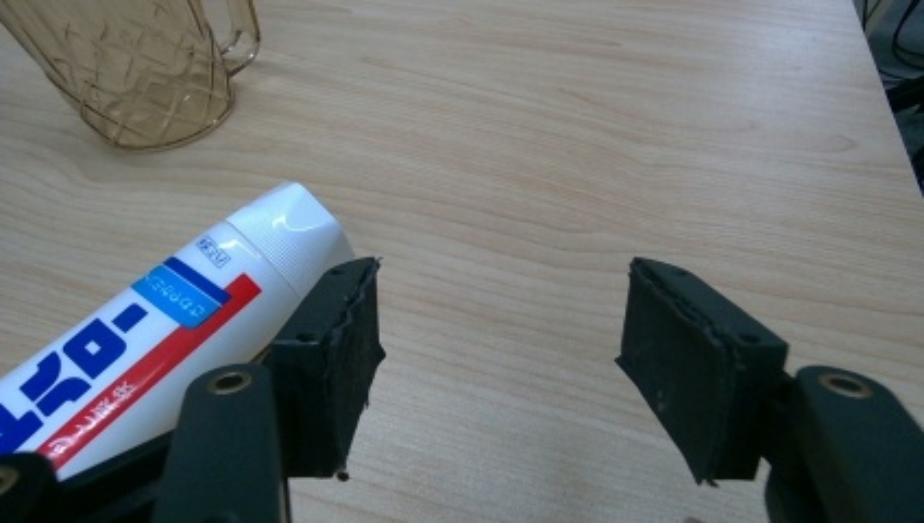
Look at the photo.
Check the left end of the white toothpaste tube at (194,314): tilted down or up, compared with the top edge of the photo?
down

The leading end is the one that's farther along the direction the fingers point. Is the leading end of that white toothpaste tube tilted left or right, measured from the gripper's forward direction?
right

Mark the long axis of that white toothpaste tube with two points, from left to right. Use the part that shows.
(10,460) and (326,208)

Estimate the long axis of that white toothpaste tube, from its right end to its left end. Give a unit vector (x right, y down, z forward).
[-0.68, 0.65, -0.34]

